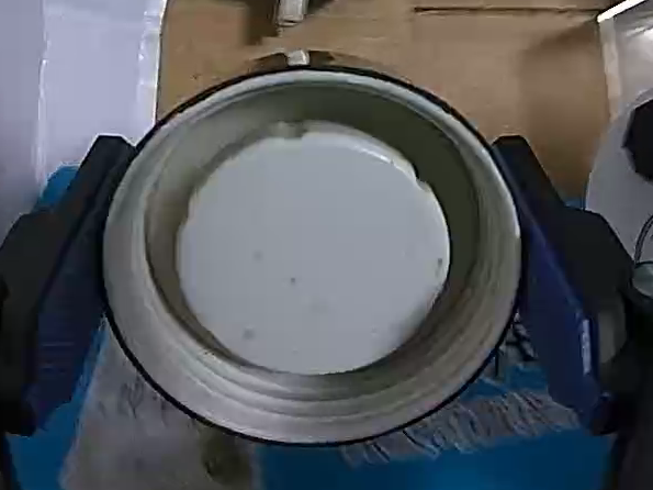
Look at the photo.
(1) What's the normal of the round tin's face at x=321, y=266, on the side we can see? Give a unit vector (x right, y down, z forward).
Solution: x=0.10, y=0.05, z=-0.99
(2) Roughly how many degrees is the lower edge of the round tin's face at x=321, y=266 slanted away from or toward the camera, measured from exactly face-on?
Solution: Away from the camera by 5°.
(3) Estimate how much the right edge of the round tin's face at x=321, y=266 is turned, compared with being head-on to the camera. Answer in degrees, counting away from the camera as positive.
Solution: 5
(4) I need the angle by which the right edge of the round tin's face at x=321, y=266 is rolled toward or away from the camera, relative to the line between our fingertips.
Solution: Away from the camera by 3°.
